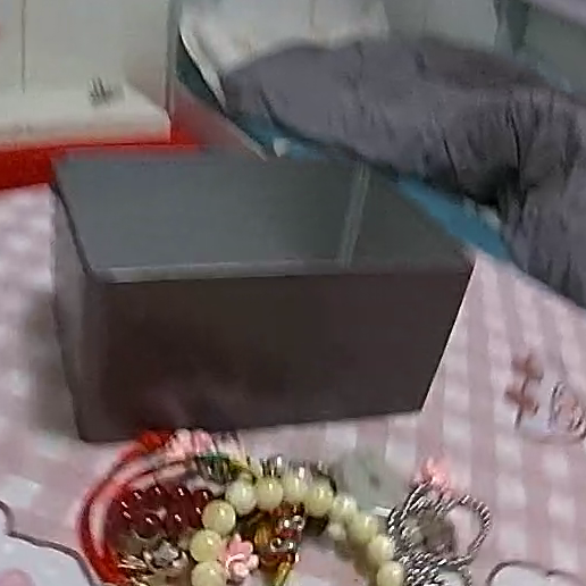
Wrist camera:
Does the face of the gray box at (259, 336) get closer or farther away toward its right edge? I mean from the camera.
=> farther away
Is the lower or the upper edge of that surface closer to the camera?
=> the upper edge
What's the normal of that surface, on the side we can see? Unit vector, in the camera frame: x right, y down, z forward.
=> x=0.37, y=0.54, z=-0.76
